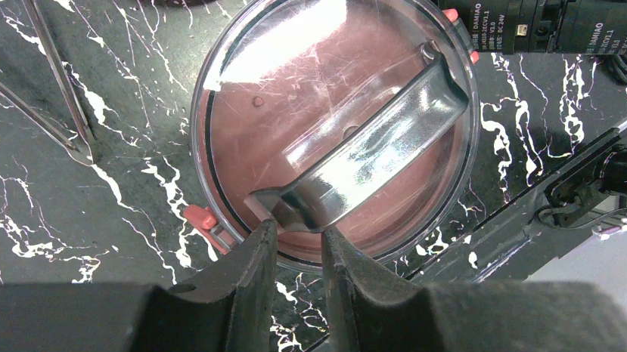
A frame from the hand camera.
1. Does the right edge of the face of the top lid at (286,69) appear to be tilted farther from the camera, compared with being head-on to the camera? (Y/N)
Y
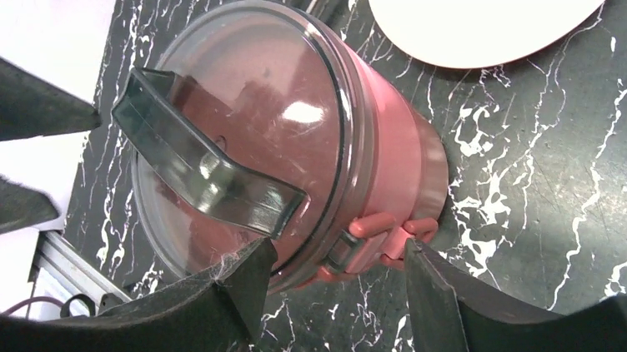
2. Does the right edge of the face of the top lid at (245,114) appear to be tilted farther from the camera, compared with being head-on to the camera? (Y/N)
N
